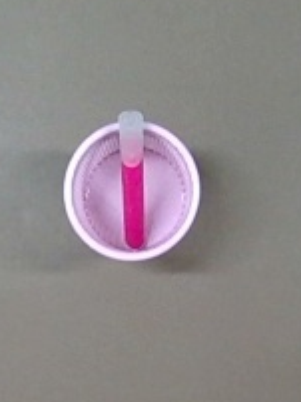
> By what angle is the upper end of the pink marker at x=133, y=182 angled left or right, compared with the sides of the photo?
left by 2°
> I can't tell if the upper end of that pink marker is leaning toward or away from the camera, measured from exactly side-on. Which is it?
toward
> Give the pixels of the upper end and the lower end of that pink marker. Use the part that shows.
x=130, y=112 and x=135, y=249
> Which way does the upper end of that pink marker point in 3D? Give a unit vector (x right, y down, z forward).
[-0.01, -0.64, -0.77]
